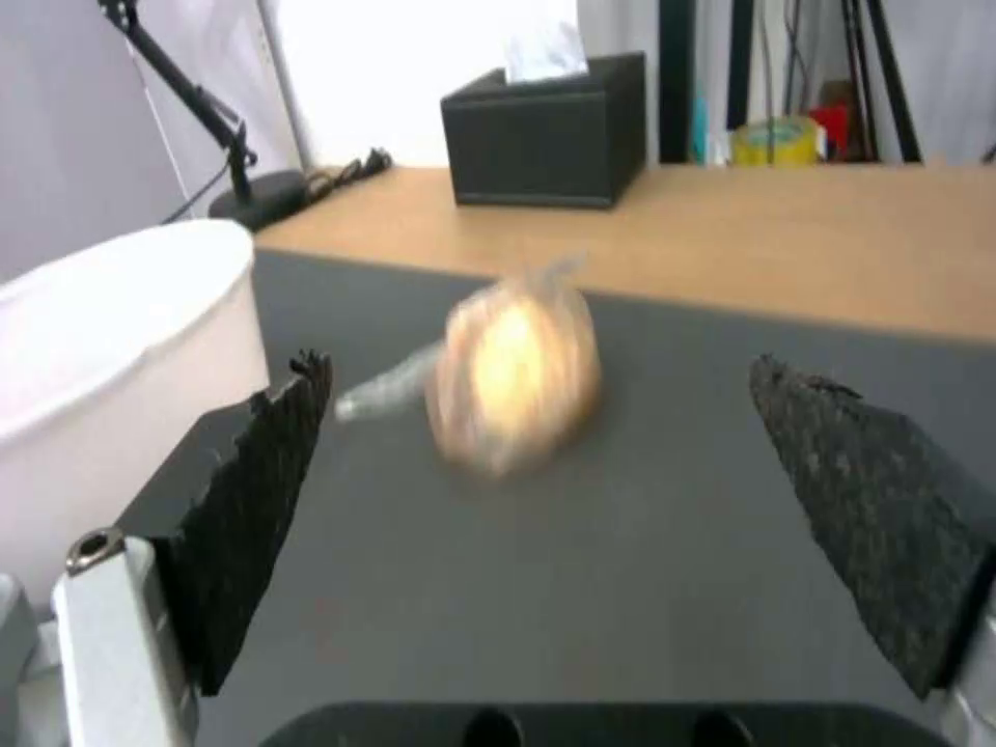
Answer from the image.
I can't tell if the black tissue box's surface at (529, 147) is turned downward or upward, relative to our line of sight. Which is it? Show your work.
Normal (right, down, forward): x=-0.52, y=0.51, z=-0.68
Result: downward
